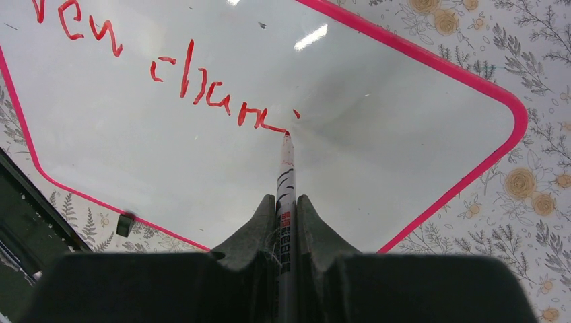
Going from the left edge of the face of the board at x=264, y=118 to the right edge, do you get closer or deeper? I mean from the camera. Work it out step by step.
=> Normal (right, down, forward): x=-0.26, y=0.63, z=-0.73
Result: Closer
